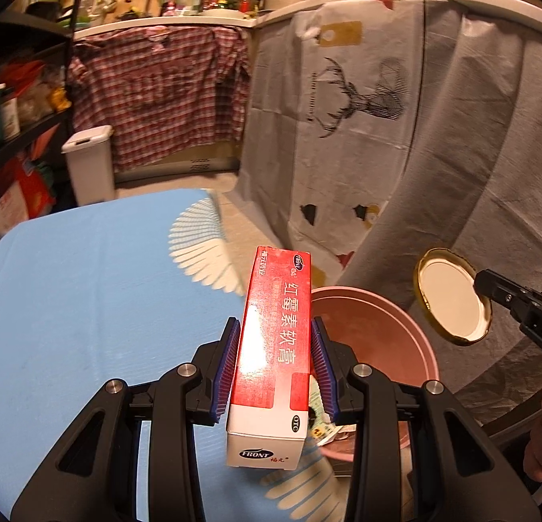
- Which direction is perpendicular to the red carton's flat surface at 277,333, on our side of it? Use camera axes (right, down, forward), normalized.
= [0.09, -0.66, -0.75]
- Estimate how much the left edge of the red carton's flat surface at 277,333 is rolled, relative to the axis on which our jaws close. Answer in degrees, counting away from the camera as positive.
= -5
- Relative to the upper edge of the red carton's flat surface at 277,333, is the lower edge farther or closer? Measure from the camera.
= Closer
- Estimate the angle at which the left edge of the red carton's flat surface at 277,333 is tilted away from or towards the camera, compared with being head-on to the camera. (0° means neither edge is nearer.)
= Towards by 7°
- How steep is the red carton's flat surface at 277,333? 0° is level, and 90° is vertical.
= 7°
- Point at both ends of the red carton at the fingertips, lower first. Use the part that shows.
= 264,470 and 280,247
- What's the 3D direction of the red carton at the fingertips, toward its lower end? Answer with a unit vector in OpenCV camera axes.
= [-0.08, 0.73, -0.68]
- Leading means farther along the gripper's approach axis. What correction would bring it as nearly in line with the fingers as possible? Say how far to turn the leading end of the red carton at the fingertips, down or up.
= Turn it down by 32°
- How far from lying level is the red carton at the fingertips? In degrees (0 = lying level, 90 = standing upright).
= 5°
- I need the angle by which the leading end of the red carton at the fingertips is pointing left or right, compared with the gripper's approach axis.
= Right by 4°
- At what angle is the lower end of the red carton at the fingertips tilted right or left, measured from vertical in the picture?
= Left by 4°
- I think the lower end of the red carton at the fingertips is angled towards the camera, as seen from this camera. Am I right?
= Yes
